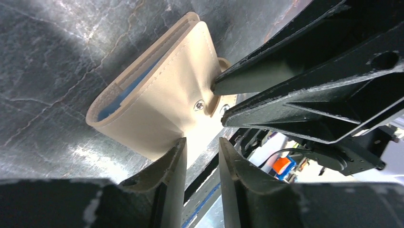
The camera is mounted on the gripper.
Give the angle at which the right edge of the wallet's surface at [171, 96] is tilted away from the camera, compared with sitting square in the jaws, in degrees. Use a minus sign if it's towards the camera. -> 45
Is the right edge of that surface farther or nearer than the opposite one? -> farther
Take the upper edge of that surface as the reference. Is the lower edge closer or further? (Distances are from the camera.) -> further
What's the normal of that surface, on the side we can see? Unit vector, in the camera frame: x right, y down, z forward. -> [0.70, 0.51, -0.50]
